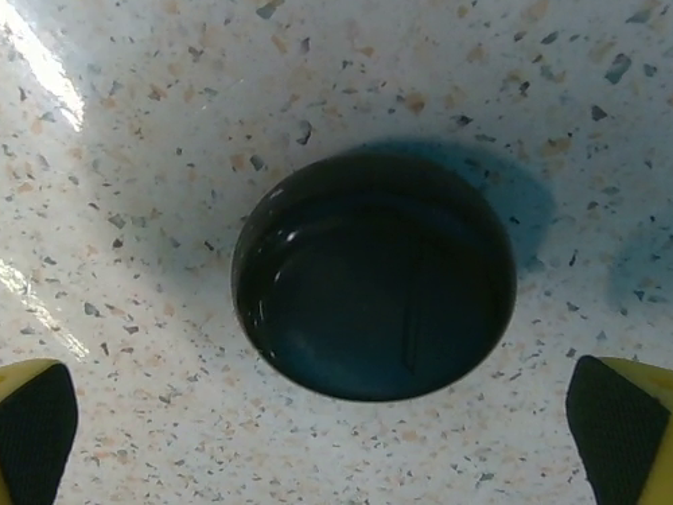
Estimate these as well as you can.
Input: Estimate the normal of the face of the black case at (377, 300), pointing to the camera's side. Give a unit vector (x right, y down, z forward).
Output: x=-0.04, y=0.54, z=-0.84
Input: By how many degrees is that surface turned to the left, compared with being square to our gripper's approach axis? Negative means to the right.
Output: 4
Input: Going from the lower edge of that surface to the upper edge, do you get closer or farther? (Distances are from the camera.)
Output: closer
